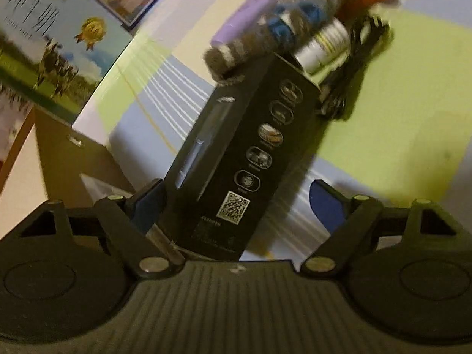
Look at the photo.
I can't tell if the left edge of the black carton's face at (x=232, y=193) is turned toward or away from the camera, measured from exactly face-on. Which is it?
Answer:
Toward the camera.
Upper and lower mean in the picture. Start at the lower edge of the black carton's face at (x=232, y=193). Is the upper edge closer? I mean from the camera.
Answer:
Yes.
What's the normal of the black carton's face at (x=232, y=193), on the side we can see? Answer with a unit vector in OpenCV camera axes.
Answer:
x=0.38, y=0.12, z=-0.92
